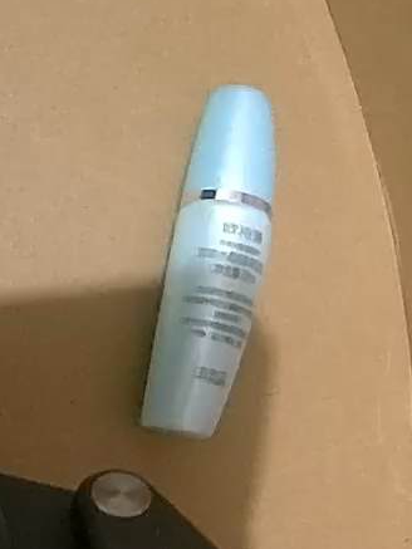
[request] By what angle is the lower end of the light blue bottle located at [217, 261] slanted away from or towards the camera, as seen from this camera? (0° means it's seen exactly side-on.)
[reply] 12 deg towards
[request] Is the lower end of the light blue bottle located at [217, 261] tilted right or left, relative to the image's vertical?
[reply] left
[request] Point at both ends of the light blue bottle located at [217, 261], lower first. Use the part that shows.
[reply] [174, 434] and [241, 85]
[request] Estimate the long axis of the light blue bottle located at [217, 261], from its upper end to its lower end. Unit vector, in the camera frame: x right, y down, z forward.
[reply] [-0.18, 0.97, -0.19]
